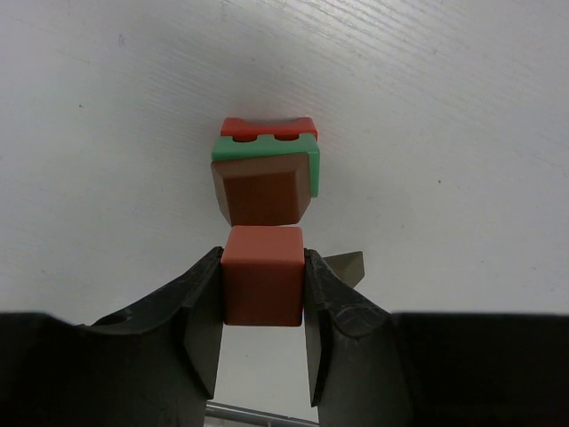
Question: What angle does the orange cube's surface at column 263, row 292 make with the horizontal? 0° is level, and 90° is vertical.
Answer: 10°

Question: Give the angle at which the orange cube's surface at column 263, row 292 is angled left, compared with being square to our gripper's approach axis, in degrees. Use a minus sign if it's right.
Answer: 0

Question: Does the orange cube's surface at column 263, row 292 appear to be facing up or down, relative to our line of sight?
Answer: down

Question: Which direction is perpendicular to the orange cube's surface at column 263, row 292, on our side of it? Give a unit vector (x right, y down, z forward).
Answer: [0.01, 0.36, -0.93]

